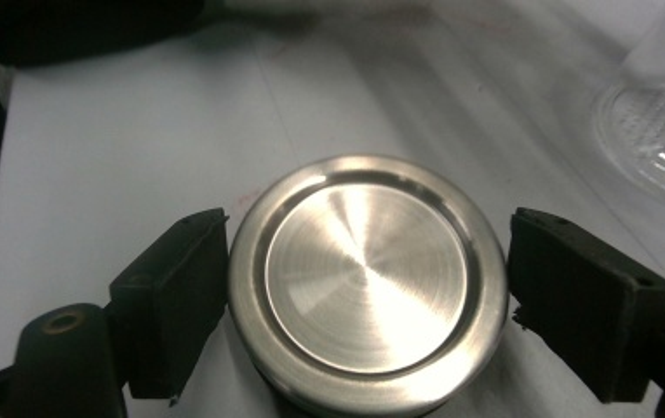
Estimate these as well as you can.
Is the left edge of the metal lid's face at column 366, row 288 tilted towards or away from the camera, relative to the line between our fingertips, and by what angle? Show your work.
Normal (right, down, forward): x=0.00, y=-0.56, z=-0.83
Line between the fingertips: x=1.00, y=0.01, z=0.00
Result: 0°
